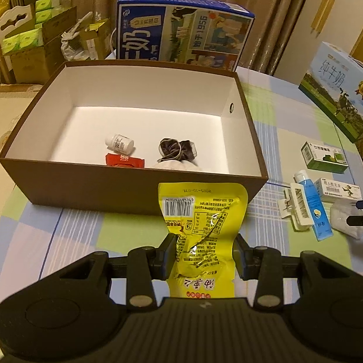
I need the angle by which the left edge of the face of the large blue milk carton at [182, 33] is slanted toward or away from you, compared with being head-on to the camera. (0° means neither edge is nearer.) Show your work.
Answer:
Normal (right, down, forward): (0.18, 0.84, -0.51)
Result: Toward me by 9 degrees.
